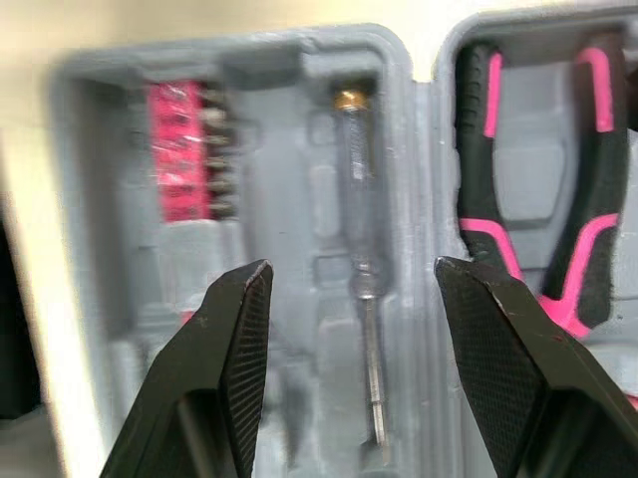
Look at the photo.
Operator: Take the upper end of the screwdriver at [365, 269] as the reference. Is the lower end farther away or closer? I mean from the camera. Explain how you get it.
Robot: Ends: lower [380, 462]; upper [351, 89]
Axis, upper to lower (right, down, forward): (0.08, 0.99, 0.07)
Result: farther away
